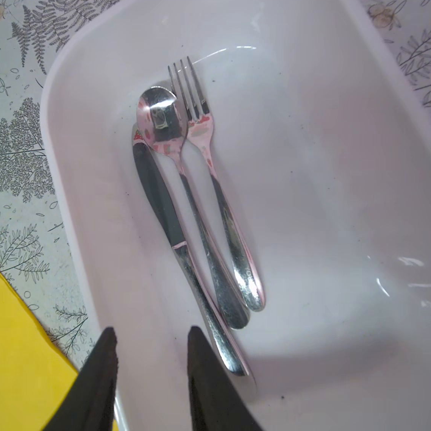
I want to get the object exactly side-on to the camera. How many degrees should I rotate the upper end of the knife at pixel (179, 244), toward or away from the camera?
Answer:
Turn it 1° toward the camera.
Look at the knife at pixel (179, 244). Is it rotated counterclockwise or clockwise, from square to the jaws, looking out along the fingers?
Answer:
Counterclockwise.
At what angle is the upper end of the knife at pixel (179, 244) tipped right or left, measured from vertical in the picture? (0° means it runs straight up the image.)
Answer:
23° left.
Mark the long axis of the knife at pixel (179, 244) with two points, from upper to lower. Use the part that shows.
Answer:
(131, 131) and (238, 380)
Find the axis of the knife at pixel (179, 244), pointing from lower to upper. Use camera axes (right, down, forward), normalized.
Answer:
x=-0.43, y=-0.90, z=0.05
